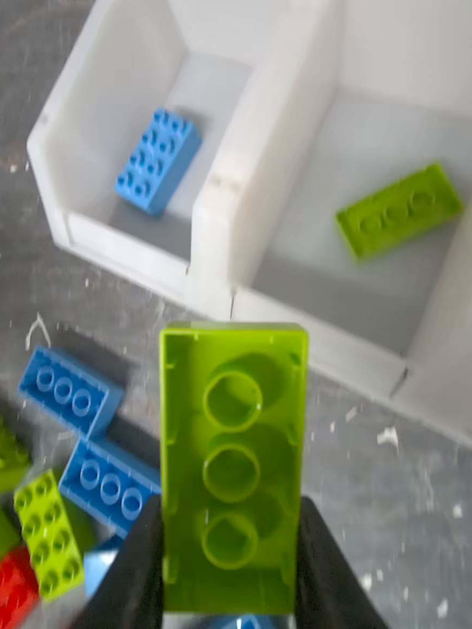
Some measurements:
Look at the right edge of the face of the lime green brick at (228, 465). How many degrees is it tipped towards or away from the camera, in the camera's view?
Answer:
3° towards
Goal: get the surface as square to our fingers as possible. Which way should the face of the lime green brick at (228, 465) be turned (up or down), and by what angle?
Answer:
turn it 26° down
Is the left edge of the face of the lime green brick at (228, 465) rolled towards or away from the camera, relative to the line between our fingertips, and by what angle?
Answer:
3° away
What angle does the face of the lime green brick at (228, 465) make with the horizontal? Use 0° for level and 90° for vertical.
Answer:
16°
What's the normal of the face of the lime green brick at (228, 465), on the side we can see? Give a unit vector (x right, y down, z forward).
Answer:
[-0.03, 0.03, -1.00]
